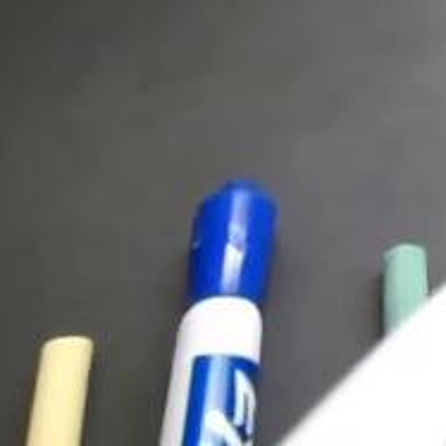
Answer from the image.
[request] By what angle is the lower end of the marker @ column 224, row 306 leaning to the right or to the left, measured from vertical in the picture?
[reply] Left by 7 degrees
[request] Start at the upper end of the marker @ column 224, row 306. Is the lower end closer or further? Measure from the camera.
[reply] Closer
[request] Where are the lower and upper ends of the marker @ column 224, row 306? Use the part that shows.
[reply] column 207, row 445 and column 240, row 181
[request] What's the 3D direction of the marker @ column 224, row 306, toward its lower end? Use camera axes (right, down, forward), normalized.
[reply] x=-0.07, y=0.88, z=-0.47
